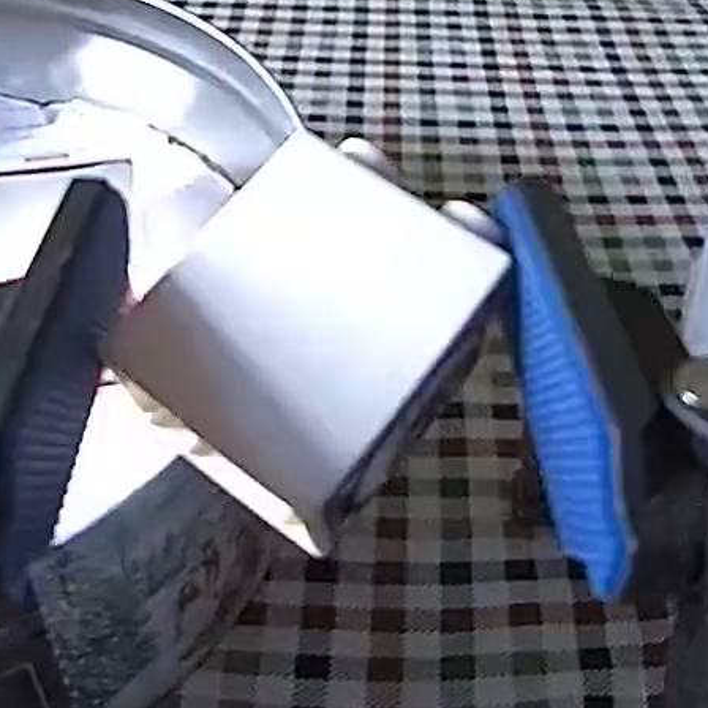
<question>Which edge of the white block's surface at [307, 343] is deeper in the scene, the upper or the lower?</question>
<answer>the upper edge</answer>
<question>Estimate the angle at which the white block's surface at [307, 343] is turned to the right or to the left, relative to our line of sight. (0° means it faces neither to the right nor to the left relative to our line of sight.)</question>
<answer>to the left by 3°</answer>
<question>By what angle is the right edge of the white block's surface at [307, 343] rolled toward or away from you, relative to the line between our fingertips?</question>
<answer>toward me by 4°</answer>
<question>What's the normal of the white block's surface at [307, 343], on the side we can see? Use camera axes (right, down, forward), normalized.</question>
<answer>x=-0.01, y=-0.25, z=-0.97</answer>
